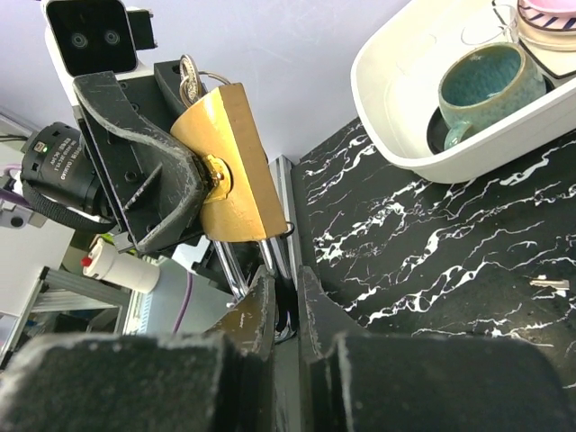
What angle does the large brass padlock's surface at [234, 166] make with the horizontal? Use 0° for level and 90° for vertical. 47°
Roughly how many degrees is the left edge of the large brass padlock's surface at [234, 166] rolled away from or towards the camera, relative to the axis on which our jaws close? away from the camera by 50°
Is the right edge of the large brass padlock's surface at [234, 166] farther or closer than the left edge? closer
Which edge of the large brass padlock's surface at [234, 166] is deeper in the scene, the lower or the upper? the lower edge
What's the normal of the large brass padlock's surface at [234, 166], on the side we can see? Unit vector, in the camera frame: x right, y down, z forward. (-0.77, 0.33, -0.55)
